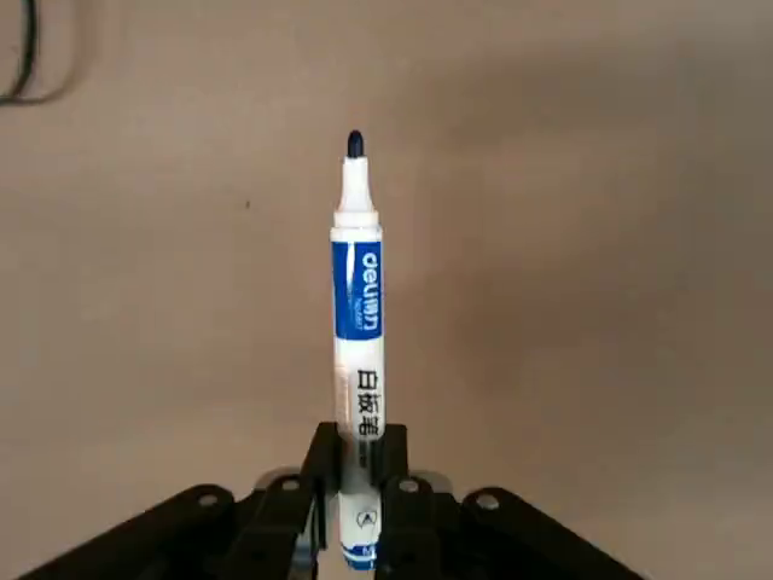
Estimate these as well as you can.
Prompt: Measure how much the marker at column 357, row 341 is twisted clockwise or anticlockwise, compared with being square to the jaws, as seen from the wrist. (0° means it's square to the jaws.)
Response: 0 degrees.

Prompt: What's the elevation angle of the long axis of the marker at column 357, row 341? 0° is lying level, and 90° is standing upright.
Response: 10 degrees.

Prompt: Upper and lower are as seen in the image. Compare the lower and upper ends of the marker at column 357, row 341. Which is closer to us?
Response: The upper end.

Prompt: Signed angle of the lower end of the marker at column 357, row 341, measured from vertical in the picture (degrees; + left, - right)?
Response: -1

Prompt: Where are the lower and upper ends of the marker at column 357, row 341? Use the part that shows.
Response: column 362, row 570 and column 353, row 131

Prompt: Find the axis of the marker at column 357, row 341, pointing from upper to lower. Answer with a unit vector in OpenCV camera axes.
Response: (0.01, 0.99, 0.16)

